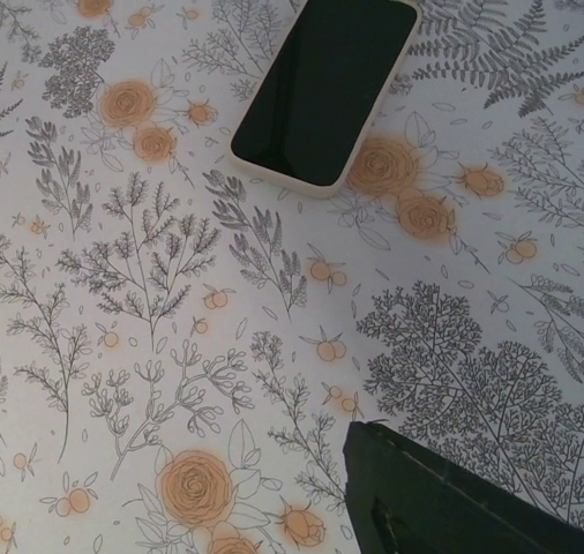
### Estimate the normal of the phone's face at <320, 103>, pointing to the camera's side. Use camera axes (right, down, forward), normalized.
(0.10, -0.34, -0.94)

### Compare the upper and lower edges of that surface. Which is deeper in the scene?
upper

